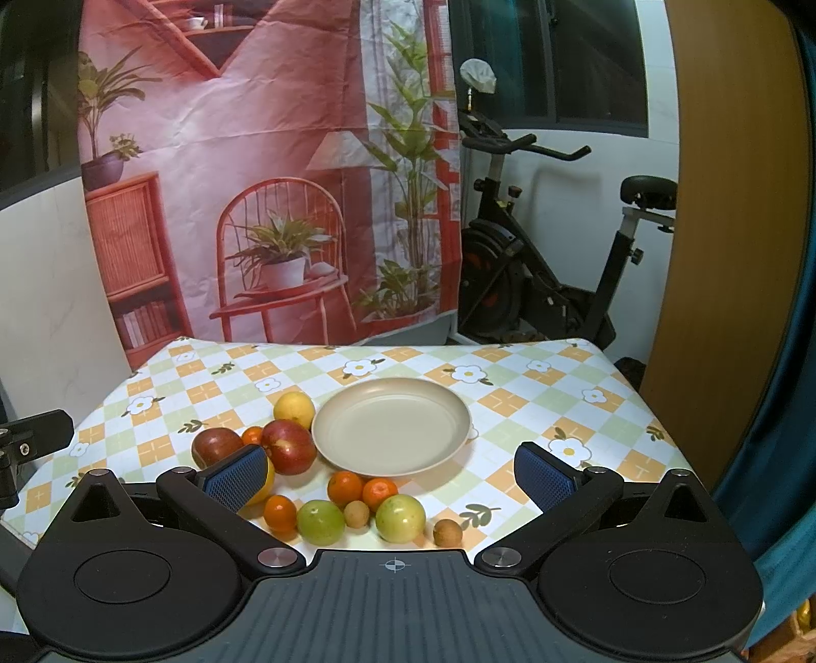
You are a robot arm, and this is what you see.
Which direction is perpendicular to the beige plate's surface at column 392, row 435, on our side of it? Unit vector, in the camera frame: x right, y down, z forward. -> (-0.03, -0.90, -0.44)
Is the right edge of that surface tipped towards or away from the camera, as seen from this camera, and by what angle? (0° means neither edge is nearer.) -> 4 deg towards the camera
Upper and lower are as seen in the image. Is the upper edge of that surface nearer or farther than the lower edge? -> Farther
